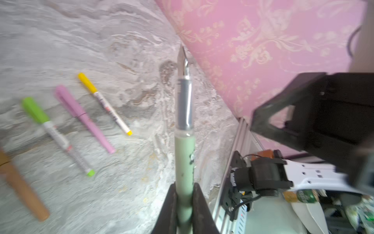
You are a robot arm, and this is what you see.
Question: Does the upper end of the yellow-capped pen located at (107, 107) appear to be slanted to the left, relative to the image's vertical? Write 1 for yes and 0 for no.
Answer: 1

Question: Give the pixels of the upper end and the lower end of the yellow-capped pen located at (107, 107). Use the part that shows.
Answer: (79, 73) and (130, 135)

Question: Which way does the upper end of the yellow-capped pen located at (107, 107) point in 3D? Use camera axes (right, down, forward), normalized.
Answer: [-0.61, -0.78, -0.17]

